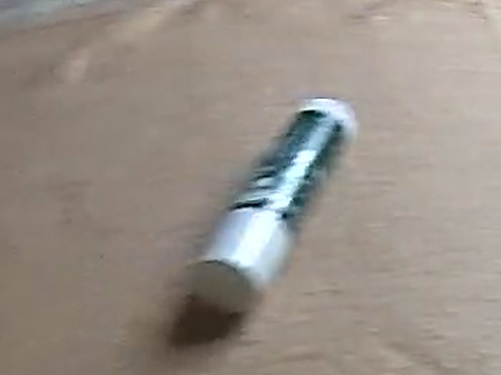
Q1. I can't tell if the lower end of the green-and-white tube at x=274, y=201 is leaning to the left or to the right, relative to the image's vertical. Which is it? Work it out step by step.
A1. Ends: lower x=216, y=306; upper x=334, y=97
Result: Left

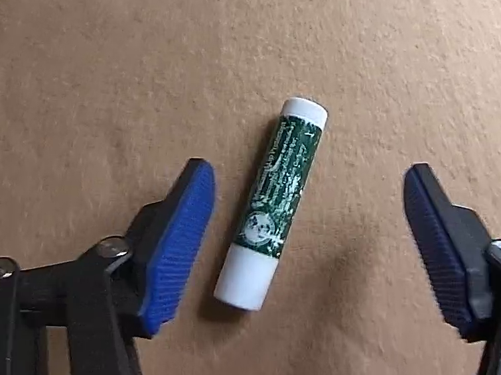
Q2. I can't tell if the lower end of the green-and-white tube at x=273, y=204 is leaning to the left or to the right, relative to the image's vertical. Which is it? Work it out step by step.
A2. Ends: lower x=238, y=307; upper x=307, y=99
Result: Left

